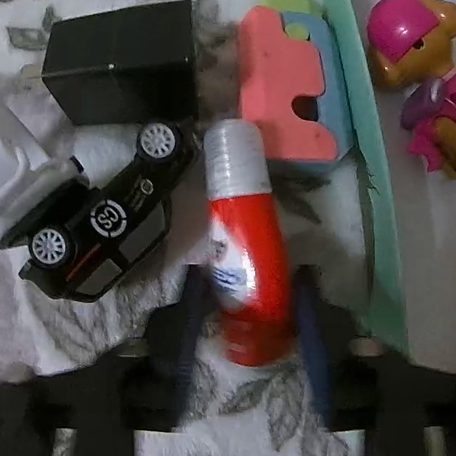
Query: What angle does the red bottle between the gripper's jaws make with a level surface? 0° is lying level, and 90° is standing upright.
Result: 10°
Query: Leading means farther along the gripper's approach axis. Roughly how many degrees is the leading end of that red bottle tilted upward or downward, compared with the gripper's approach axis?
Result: up by 67°
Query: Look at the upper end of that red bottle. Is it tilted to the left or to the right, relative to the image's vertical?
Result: left
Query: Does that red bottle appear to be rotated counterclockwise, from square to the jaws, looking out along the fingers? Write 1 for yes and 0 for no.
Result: 1
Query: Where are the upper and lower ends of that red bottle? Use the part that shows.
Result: <229, 119> and <266, 364>
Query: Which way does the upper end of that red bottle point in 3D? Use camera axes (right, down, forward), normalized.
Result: (-0.15, -0.99, 0.01)
